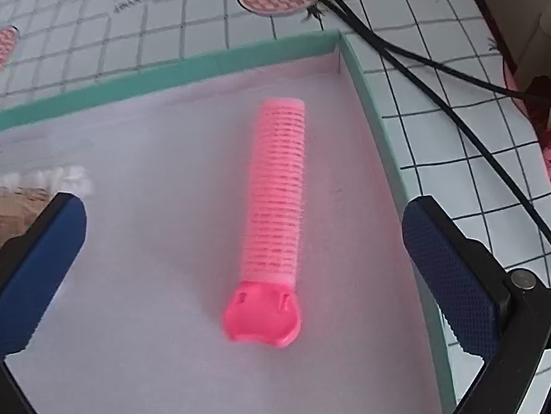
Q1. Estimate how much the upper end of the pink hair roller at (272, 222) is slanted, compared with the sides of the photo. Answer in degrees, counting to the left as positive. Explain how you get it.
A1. Ends: upper (279, 97); lower (262, 345)
Result: -4

